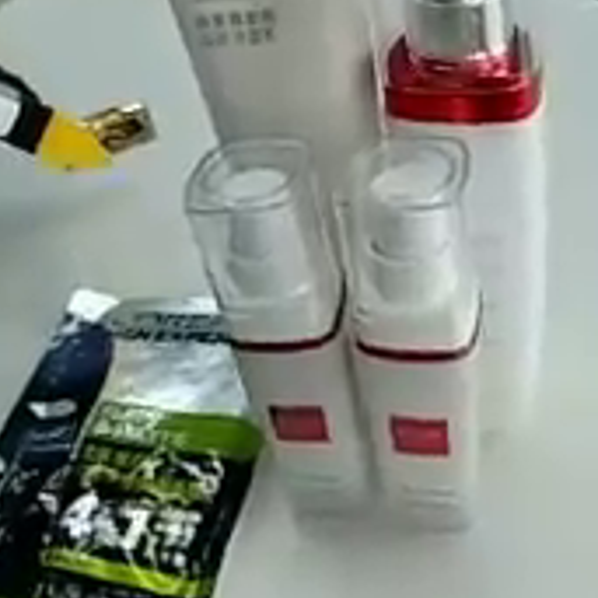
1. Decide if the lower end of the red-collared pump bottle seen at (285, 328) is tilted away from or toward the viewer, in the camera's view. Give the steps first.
Ends: lower (332, 514); upper (237, 141)
Axis, upper to lower (right, down, forward): (0.19, 0.80, 0.57)
Result: away
